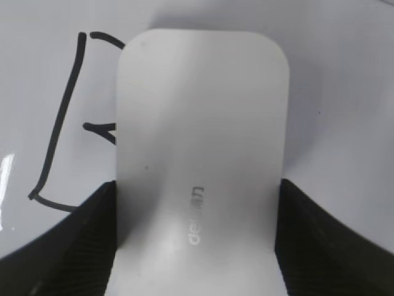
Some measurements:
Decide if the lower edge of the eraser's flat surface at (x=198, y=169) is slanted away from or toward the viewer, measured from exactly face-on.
Away from the viewer
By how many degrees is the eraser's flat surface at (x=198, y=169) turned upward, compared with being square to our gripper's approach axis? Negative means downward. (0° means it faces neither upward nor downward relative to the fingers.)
20
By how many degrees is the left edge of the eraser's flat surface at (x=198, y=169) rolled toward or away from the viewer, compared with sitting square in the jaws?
3 degrees away from the viewer
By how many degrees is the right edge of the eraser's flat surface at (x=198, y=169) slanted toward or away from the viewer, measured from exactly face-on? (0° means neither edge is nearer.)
1 degree toward the viewer
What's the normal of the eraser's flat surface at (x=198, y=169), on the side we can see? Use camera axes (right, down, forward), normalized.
x=-0.02, y=0.11, z=-0.99
